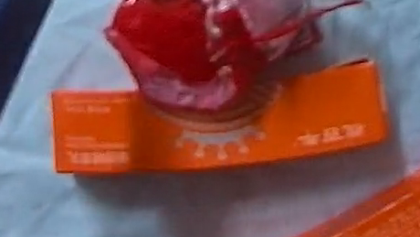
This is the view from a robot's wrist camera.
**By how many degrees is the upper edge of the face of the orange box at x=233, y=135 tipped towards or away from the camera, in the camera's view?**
Towards the camera by 1 degree.

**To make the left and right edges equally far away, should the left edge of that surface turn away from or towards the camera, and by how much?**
Turn it away from the camera by 6 degrees.

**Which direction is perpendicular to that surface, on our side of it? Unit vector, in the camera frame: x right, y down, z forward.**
x=0.06, y=-0.01, z=-1.00

